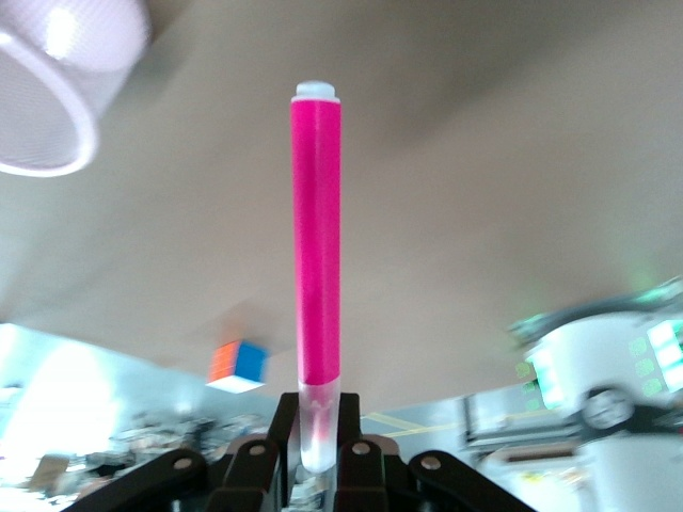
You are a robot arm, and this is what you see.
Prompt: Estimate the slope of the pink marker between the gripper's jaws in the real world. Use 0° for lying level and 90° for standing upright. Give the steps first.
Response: Ends: upper [316, 81]; lower [319, 473]
Axis, lower to upper (right, down, forward): x=0.01, y=-0.92, z=-0.38
Up: x=-0.04, y=0.83, z=-0.56
Result: 33 deg

